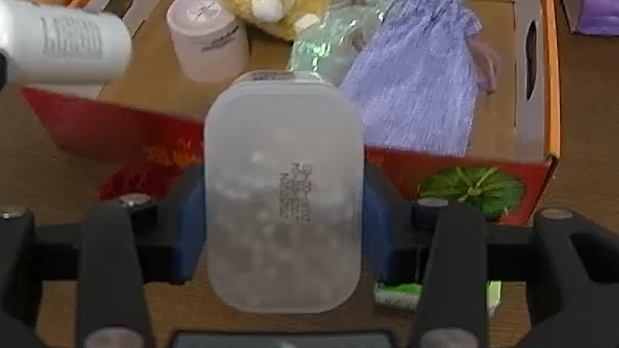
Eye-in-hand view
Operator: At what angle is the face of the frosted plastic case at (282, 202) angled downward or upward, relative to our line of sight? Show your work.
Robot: Normal (right, down, forward): x=0.04, y=0.17, z=-0.98
Result: Down by 12°.
